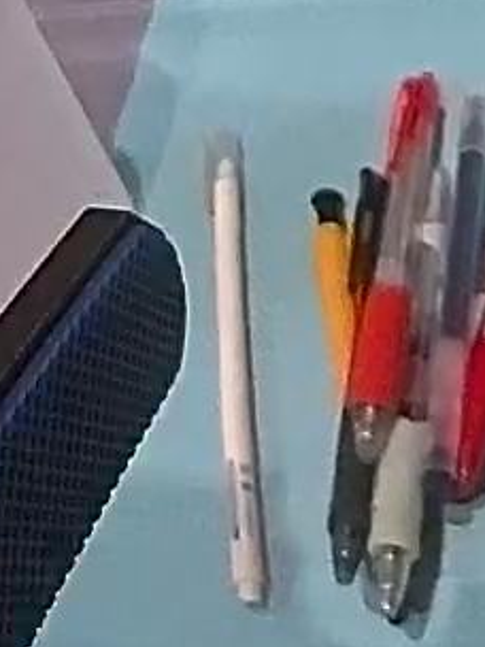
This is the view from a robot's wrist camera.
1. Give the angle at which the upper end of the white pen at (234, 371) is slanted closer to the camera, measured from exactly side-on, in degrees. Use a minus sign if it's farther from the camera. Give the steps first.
Ends: upper (226, 135); lower (254, 605)
Axis, lower to upper (right, down, forward): [-0.02, -0.81, 0.59]
Result: -35
